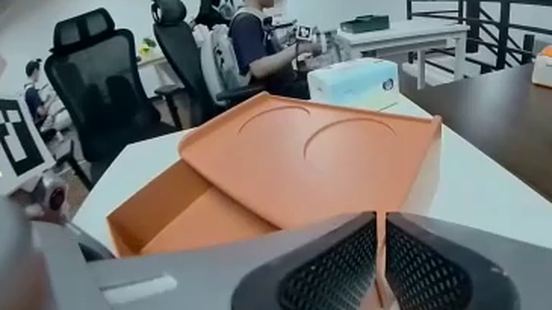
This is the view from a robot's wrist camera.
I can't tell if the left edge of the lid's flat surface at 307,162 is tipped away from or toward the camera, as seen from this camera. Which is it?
Away from the camera.

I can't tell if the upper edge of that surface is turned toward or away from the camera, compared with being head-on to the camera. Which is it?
Away from the camera.

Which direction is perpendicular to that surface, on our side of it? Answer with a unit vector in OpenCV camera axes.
[-0.33, -0.76, -0.56]

